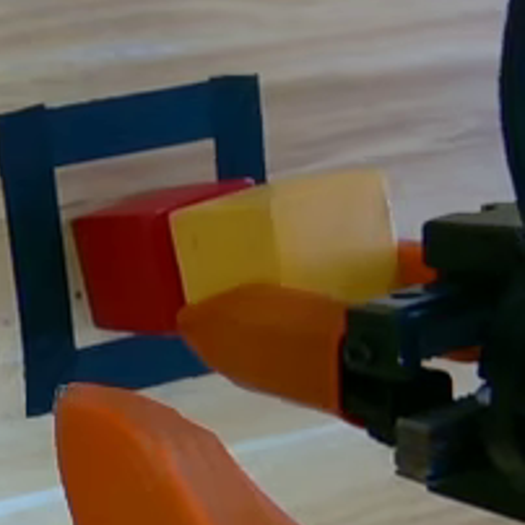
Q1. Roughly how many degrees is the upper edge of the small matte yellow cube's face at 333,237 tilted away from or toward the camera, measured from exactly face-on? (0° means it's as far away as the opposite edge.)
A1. 0°

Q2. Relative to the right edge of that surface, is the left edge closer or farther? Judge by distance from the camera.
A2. closer

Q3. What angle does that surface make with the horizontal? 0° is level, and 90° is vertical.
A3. 2°

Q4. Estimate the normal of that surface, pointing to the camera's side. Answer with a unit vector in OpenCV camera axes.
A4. x=0.62, y=0.02, z=-0.79

